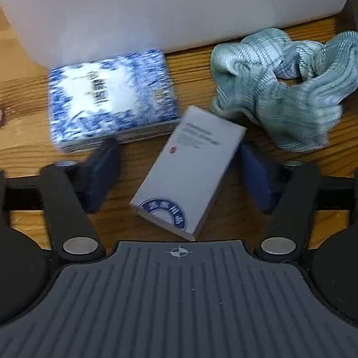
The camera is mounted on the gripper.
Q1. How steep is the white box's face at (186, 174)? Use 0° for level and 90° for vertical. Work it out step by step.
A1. Normal (right, down, forward): (-0.06, -0.28, -0.96)
Up: (0.01, -0.33, -0.94)
Result: 5 deg

